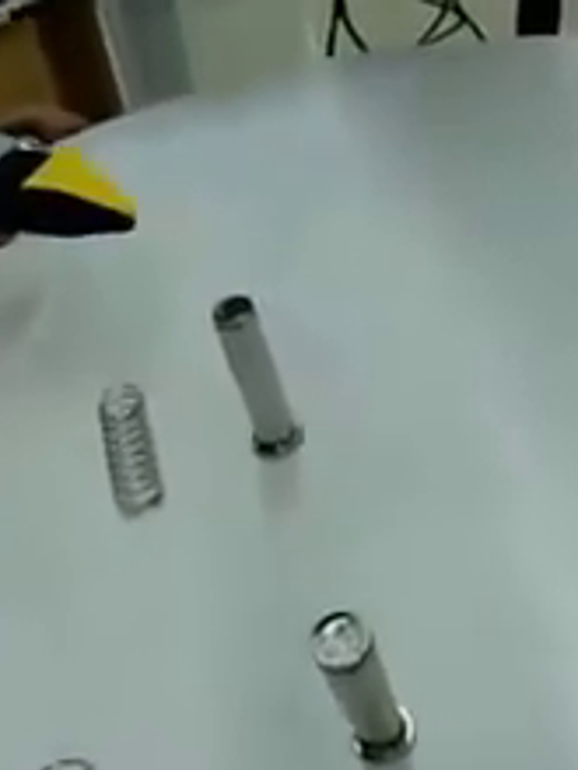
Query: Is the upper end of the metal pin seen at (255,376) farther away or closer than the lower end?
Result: closer
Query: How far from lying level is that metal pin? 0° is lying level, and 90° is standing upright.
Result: 87 degrees
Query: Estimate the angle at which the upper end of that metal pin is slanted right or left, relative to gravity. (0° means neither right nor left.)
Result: 0 degrees
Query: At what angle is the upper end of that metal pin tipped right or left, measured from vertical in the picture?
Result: left by 20 degrees
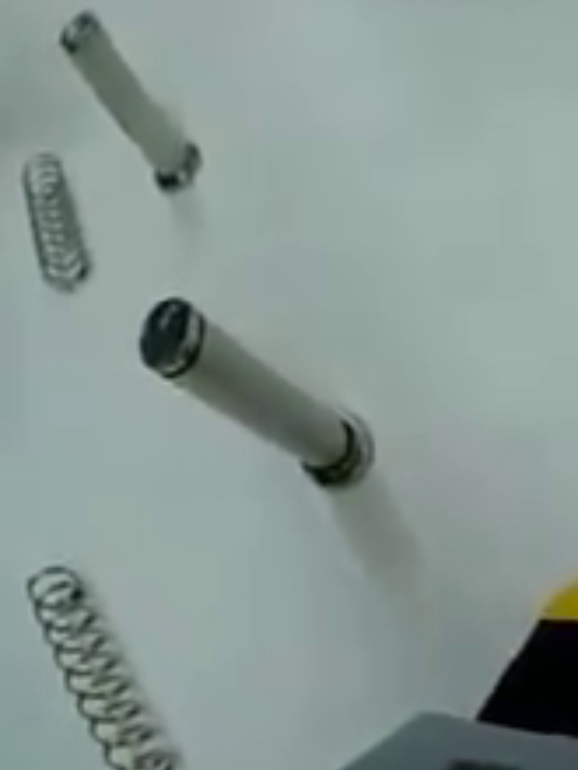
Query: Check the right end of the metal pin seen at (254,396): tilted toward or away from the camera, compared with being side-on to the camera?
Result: away from the camera
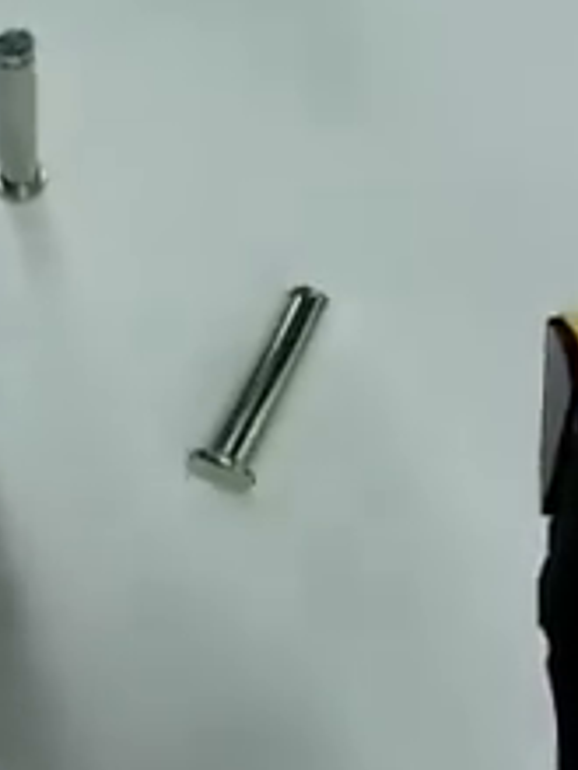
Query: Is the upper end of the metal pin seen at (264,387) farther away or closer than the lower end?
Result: farther away
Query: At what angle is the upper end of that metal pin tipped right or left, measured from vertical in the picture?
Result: right by 27 degrees
